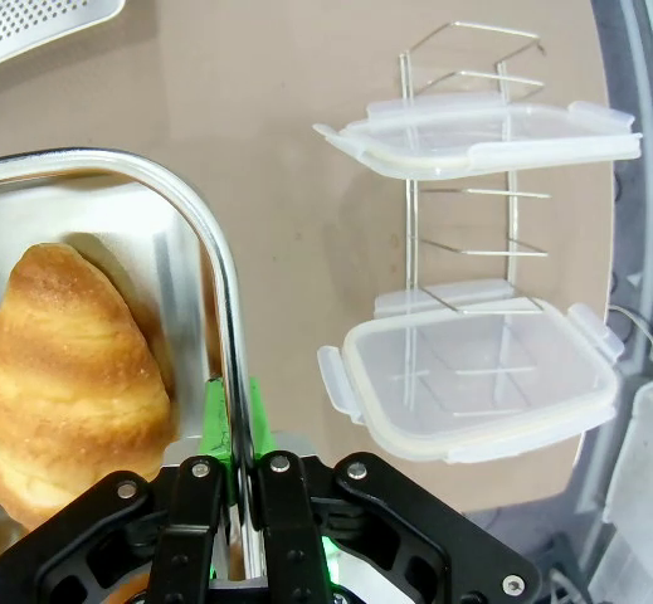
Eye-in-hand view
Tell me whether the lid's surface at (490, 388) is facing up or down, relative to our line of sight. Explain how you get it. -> Normal (right, down, forward): [-0.07, -0.92, -0.38]
Result: up
